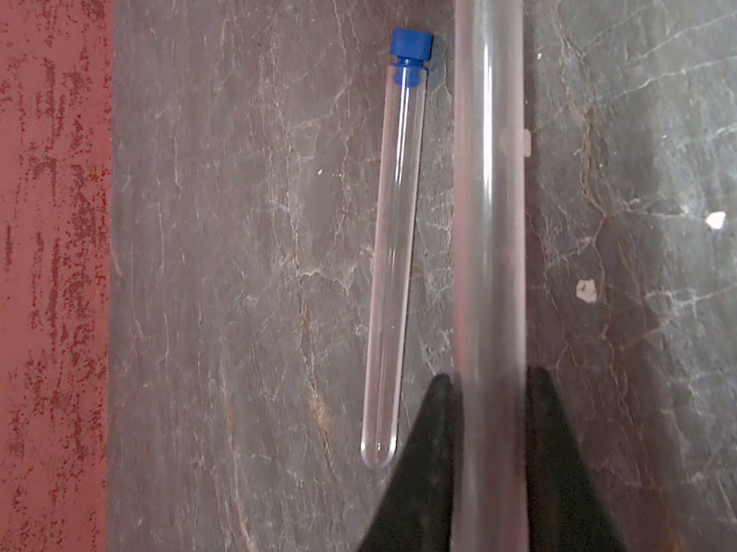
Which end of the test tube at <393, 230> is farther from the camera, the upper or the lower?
The lower end.
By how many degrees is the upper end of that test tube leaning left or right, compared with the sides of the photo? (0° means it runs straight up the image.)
4° right.
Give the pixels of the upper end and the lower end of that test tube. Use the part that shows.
<409, 29> and <375, 468>
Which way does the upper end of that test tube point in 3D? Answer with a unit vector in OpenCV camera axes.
(0.05, -0.95, -0.31)
